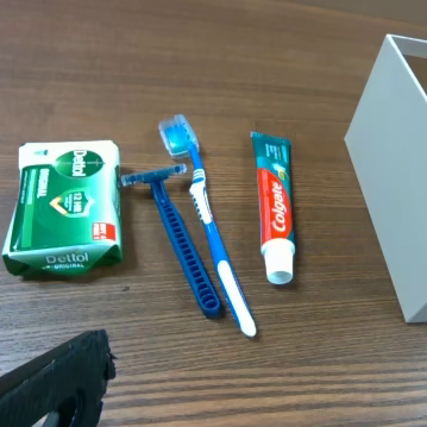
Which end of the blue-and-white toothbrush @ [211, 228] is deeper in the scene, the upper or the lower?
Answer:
The upper end
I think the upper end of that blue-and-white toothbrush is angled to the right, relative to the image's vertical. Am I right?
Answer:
No
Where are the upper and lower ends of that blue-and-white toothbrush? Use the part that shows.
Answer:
[175, 115] and [246, 339]
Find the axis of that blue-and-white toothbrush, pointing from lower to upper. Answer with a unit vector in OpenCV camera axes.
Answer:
(-0.24, -0.75, 0.62)
